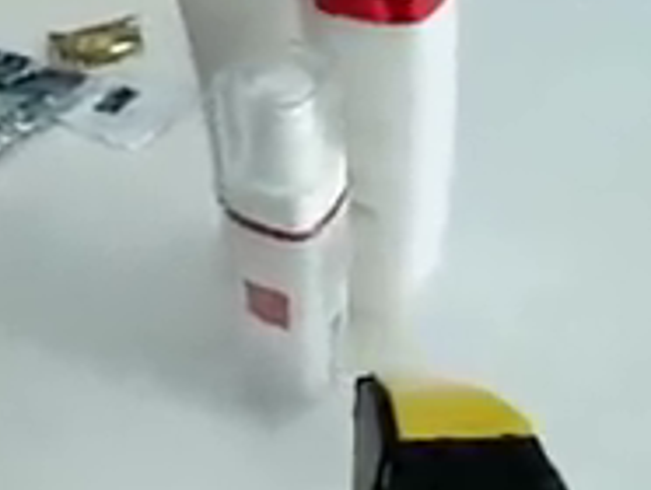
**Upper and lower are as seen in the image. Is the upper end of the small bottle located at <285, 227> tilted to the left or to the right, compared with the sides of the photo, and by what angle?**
Left by 6 degrees

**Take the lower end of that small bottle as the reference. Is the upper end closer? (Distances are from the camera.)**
Yes

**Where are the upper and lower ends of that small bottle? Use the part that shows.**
<262, 59> and <297, 396>

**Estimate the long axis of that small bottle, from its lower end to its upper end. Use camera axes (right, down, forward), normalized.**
(-0.07, -0.80, -0.60)

